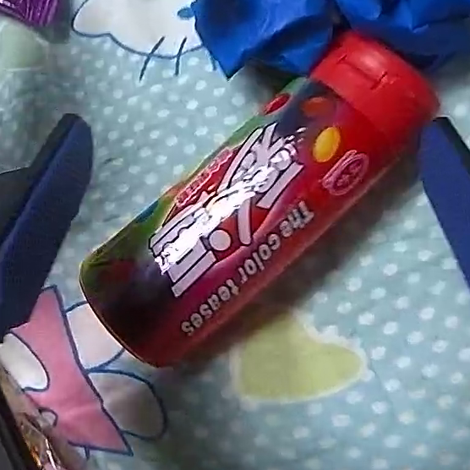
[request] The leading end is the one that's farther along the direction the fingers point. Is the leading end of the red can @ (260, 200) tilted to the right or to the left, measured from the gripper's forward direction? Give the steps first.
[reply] Ends: right (403, 57); left (108, 330)
Axis, left to right (right, down, forward): x=0.73, y=-0.68, z=-0.04
Fingers: x=0.03, y=-0.66, z=0.75
Result: To the right
